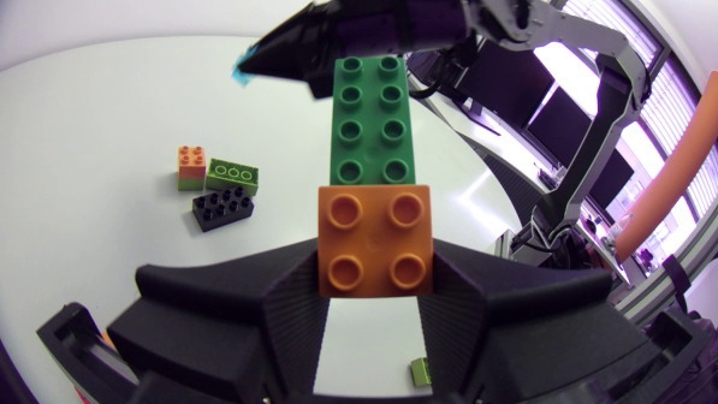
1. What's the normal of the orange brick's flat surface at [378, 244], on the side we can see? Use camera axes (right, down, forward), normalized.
[-0.02, -0.06, -1.00]
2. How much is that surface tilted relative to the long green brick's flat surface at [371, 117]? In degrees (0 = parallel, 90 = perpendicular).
4°
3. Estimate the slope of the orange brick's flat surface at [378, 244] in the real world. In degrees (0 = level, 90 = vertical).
51°
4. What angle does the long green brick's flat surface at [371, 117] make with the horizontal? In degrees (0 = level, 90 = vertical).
48°
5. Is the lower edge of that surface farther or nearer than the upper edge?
nearer
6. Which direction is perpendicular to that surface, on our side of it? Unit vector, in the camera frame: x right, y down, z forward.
[-0.02, -0.12, -0.99]
